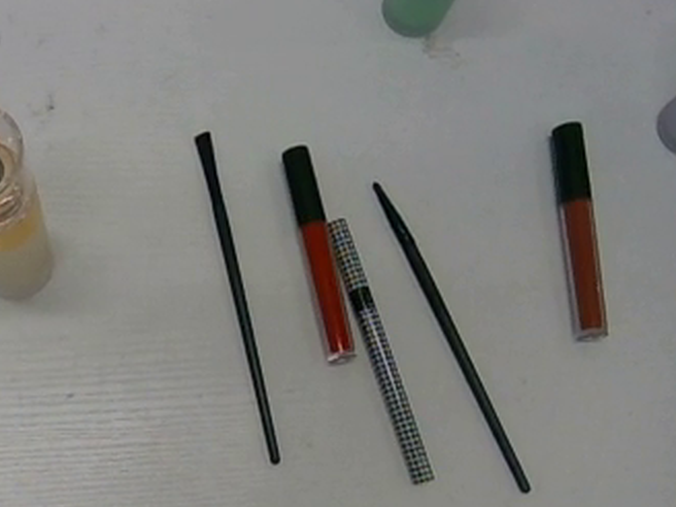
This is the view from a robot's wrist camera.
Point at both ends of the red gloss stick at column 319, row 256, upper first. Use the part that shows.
column 292, row 147 and column 345, row 361
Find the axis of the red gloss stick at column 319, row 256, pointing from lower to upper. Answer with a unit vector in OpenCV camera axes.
(-0.26, -0.93, 0.27)
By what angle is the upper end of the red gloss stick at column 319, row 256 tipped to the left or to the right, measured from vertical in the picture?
14 deg left
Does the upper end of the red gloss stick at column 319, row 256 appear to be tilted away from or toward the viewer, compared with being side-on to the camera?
away
